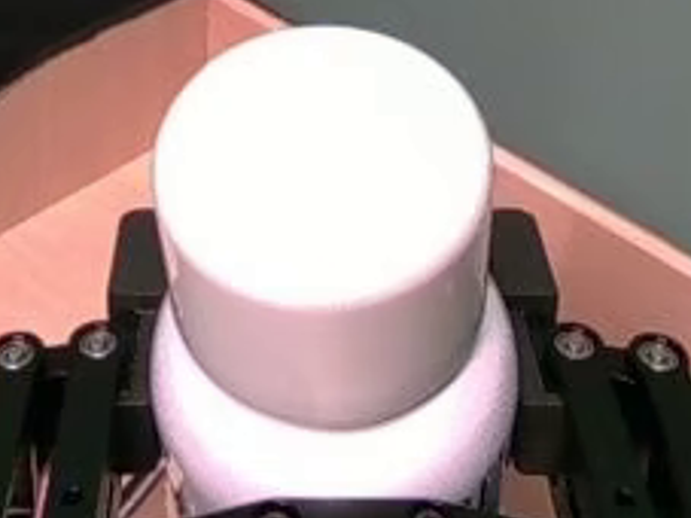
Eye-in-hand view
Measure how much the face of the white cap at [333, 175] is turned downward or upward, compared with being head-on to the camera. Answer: upward by 41°
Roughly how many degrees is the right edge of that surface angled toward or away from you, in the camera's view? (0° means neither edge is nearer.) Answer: toward me by 4°
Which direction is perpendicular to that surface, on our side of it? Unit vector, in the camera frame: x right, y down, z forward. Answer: (-0.04, -0.60, -0.80)
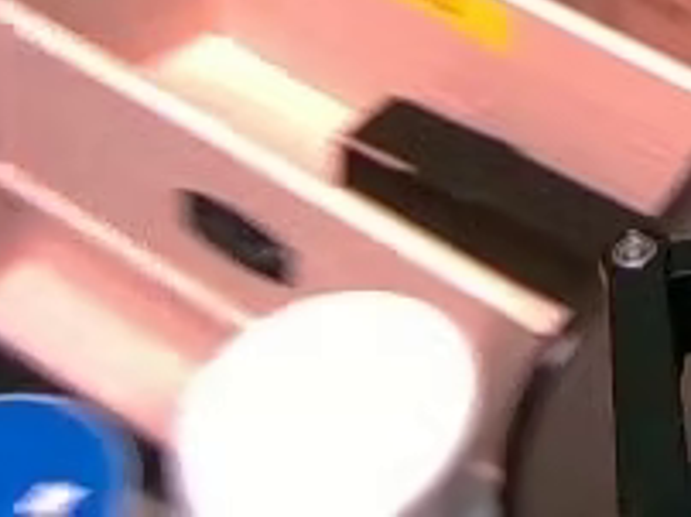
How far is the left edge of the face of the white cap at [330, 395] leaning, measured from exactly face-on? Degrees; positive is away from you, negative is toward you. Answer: 5
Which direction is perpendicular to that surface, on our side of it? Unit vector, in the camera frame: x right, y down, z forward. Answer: (-0.07, -0.55, -0.83)
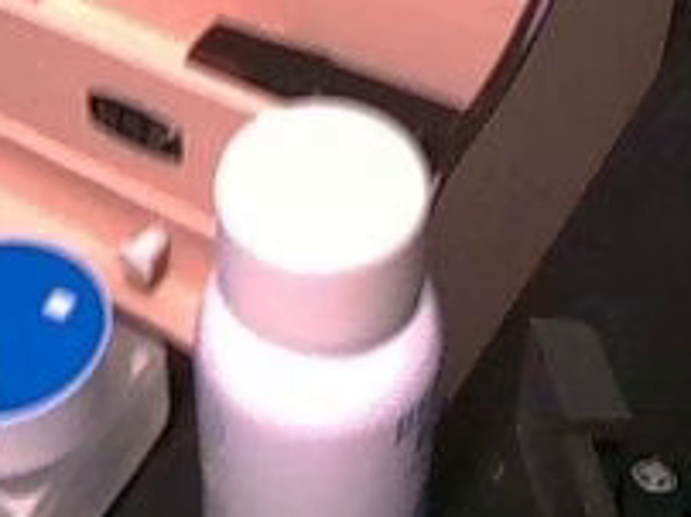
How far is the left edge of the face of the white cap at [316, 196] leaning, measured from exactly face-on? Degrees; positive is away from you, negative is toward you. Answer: -2
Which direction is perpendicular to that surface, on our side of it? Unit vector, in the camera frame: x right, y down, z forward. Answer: (0.05, -0.55, -0.84)
